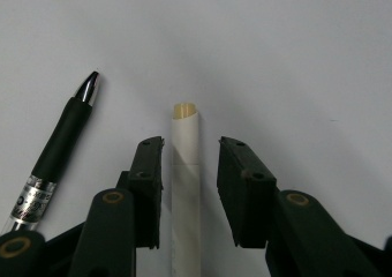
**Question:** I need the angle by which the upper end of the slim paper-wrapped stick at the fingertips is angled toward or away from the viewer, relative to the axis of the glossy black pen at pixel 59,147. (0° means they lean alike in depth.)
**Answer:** 4 deg toward.

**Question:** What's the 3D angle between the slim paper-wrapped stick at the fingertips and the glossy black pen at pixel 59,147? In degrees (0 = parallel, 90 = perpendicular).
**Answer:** 22 deg.

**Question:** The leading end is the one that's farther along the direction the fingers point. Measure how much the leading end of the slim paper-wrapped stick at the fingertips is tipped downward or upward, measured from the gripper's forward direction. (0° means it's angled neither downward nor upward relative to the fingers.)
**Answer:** 64 deg up.

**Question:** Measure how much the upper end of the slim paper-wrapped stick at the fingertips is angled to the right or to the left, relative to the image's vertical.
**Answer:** 0 deg.

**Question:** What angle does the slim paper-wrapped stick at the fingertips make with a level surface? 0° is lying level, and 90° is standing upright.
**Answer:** 1 deg.

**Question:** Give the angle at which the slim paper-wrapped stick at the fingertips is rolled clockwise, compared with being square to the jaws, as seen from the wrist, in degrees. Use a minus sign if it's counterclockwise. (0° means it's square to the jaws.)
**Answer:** 0

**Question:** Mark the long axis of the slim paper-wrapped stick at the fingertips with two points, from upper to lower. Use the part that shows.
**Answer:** 185,103 and 186,276

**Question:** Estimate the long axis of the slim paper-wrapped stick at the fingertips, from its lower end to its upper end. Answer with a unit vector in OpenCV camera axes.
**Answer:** (-0.01, -0.99, 0.14)

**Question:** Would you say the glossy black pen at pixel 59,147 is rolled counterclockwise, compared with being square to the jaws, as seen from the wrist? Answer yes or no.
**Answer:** No.

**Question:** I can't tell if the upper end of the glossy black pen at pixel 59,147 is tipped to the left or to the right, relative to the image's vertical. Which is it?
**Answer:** Right.

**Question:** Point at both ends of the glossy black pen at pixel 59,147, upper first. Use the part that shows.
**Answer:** 96,72 and 18,232

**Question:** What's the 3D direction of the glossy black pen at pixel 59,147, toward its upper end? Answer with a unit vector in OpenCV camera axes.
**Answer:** (0.35, -0.91, 0.21)

